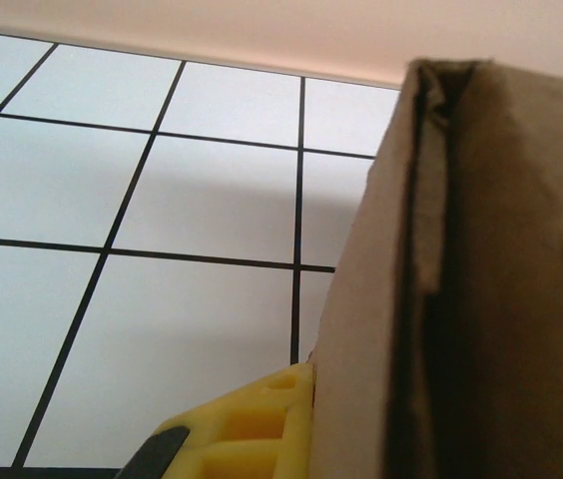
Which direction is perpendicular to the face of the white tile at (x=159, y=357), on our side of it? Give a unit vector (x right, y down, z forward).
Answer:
(0.08, -0.62, -0.78)
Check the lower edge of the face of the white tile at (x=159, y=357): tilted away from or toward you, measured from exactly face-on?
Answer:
toward me
